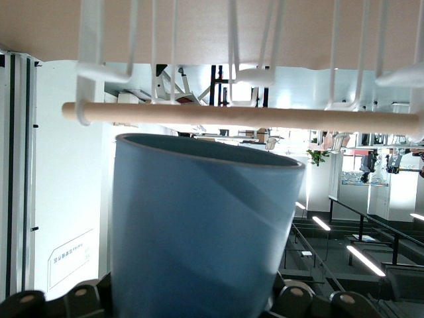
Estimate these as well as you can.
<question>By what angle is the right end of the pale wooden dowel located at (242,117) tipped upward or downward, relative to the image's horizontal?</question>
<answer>down by 2 degrees</answer>
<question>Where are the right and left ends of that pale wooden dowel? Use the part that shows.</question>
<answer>(420,125) and (84,111)</answer>
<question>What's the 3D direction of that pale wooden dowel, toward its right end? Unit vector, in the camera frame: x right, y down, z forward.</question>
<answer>(0.99, 0.06, -0.13)</answer>
